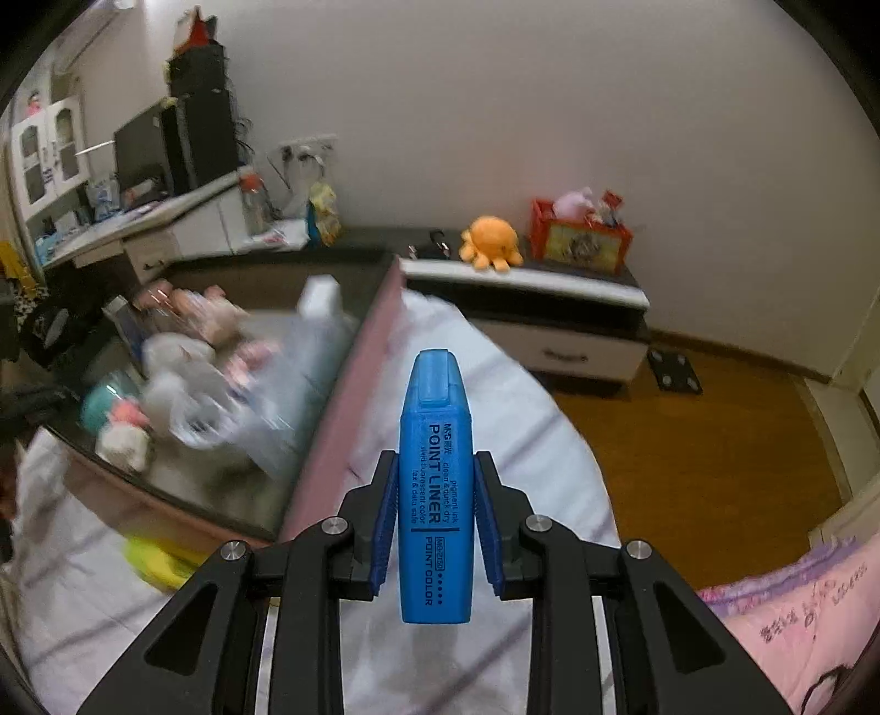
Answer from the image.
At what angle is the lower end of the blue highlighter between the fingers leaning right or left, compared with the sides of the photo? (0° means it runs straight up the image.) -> 1° right
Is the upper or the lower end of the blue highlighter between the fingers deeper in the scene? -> upper
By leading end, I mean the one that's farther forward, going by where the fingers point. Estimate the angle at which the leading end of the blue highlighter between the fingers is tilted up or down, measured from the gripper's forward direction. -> 42° up
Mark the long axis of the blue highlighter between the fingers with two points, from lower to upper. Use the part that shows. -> (x=438, y=623) and (x=435, y=349)
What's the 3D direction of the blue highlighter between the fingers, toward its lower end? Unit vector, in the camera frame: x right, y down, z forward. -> x=0.02, y=0.81, z=-0.59
